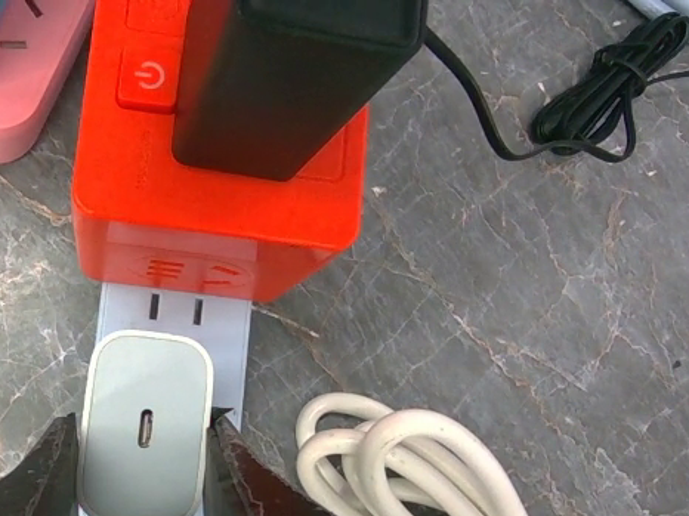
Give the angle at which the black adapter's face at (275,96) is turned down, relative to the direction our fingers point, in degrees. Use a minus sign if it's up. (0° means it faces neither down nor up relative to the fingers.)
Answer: 31
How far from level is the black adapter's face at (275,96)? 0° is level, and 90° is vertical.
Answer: 89°
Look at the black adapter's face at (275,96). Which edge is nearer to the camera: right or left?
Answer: right
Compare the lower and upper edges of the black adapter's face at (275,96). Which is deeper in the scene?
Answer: lower
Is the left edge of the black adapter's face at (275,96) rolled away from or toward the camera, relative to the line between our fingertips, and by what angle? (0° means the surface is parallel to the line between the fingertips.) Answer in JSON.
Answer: {"direction": "away", "degrees": 9}
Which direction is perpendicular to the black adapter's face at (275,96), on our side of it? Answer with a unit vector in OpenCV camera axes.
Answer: [-0.09, 0.94, -0.32]
